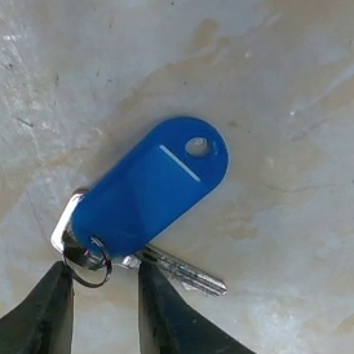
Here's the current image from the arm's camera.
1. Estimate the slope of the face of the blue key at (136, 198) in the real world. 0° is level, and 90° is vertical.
3 degrees.
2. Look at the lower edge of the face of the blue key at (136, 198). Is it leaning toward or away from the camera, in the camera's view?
Away.
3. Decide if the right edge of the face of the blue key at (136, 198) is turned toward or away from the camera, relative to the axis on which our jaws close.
Toward.
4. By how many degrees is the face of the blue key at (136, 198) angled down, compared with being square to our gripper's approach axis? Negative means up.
-20
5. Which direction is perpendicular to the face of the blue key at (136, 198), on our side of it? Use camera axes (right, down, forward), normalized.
(-0.05, 0.43, -0.90)
